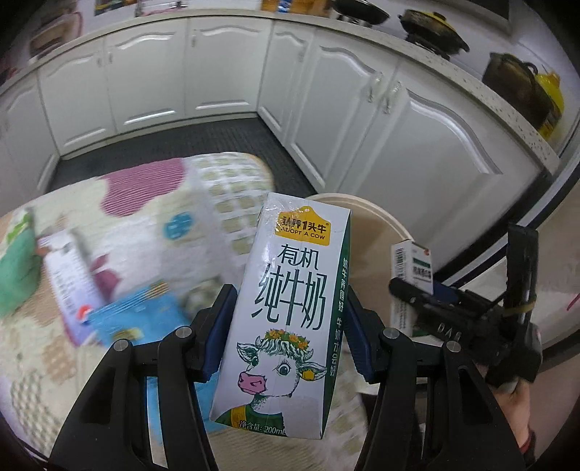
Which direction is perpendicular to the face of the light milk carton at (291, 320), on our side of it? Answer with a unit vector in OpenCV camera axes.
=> x=0.09, y=-0.48, z=-0.87
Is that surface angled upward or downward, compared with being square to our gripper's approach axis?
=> Upward
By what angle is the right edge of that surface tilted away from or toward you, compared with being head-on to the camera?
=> 6° away from me
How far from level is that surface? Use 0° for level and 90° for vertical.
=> 9°
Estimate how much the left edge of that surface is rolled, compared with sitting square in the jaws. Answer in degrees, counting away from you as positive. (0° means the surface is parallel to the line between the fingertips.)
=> -3
